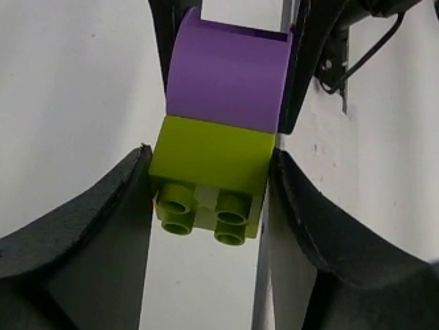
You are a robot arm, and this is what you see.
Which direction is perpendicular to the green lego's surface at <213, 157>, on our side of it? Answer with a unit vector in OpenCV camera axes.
x=0.01, y=-0.39, z=-0.92

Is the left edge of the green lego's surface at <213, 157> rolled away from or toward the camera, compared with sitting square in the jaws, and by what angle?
Toward by 2°

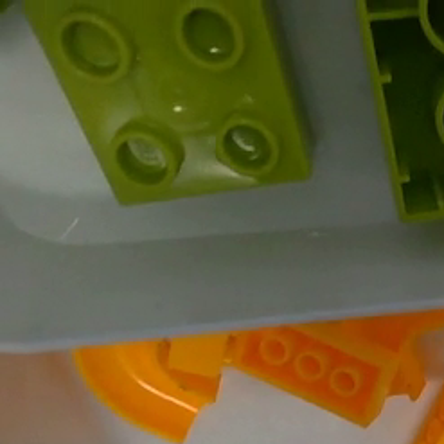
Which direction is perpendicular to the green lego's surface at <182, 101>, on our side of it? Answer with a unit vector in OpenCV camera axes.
x=-0.13, y=0.36, z=-0.93

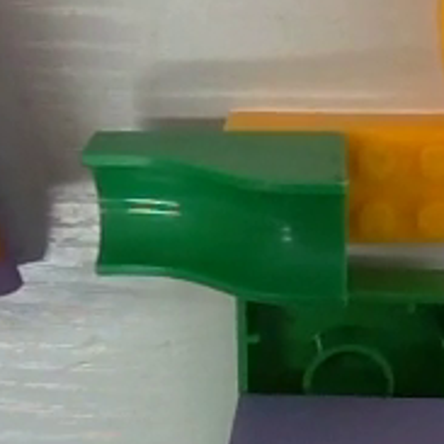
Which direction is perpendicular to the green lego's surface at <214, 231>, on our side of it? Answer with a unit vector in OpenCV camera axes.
x=-0.36, y=0.24, z=-0.90

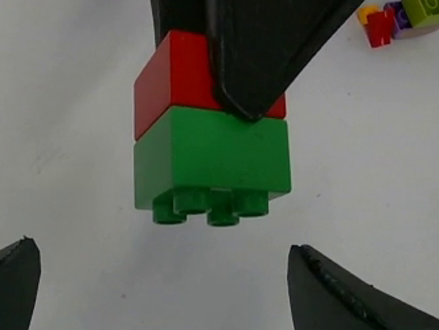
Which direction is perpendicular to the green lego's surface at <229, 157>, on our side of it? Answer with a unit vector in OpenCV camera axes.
x=0.38, y=-0.22, z=-0.90

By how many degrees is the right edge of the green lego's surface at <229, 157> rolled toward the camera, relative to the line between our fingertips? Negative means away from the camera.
-19

